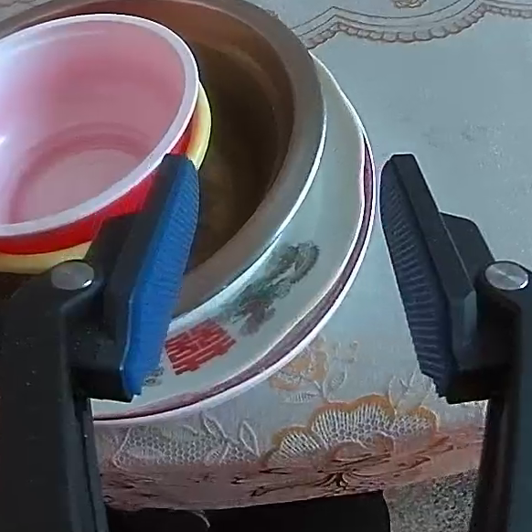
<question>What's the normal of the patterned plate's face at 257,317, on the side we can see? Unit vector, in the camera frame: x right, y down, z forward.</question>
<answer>[-0.18, -0.58, -0.80]</answer>
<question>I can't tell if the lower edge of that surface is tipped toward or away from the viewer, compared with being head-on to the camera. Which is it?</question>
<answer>Toward</answer>
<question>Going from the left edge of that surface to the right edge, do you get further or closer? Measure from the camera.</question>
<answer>Closer</answer>
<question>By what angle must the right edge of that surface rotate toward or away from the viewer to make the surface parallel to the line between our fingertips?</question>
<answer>Turn it 9° away from the viewer</answer>
